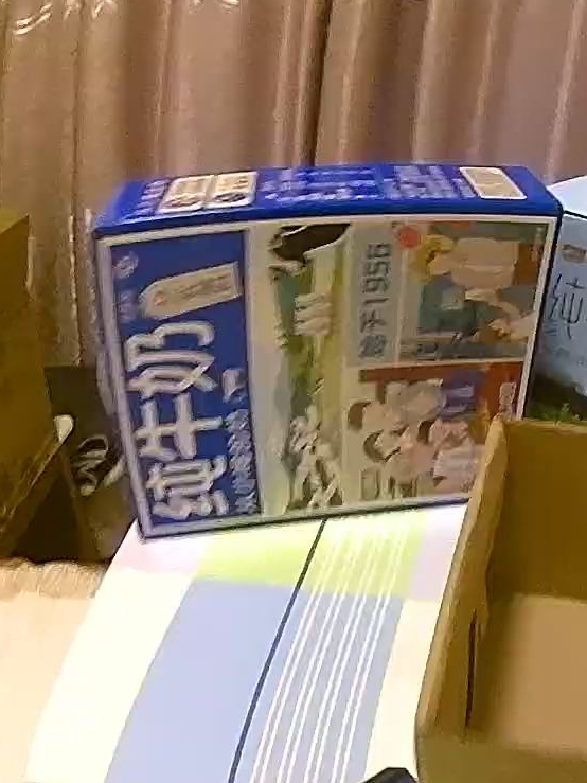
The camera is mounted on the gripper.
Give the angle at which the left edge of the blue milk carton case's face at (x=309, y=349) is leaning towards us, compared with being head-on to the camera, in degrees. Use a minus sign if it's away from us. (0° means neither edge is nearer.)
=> 4
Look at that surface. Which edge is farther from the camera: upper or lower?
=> Lower
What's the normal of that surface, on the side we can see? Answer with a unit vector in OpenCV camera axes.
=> [0.05, 0.52, -0.85]
